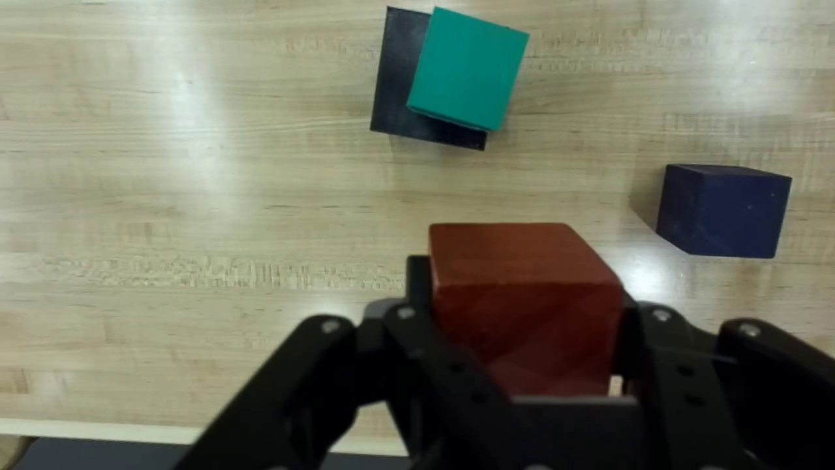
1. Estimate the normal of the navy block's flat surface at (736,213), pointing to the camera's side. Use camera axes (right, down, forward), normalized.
[-0.09, 0.23, -0.97]
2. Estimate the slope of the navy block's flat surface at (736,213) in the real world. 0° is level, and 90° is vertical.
2 deg
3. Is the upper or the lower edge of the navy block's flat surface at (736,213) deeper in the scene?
The lower edge
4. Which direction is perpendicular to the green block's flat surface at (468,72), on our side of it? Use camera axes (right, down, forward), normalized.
[-0.05, 0.19, -0.98]
